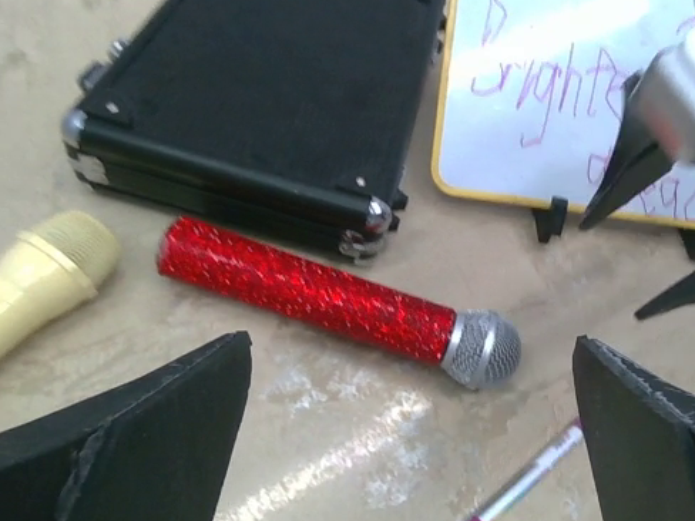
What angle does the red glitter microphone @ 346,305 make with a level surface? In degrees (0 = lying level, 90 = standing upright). 2 deg
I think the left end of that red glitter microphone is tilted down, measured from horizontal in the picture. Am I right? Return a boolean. false
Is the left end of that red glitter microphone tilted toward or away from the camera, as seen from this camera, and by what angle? 6 deg away
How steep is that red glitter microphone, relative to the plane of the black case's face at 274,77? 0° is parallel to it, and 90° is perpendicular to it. 2 deg
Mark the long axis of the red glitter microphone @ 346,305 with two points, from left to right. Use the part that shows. 163,238 and 517,366
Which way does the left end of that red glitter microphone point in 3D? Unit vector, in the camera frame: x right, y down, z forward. x=-0.93, y=-0.34, z=0.12
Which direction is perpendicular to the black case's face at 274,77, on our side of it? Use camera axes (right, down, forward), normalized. x=0.13, y=-0.54, z=-0.83
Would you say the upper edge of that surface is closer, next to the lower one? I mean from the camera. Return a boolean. false
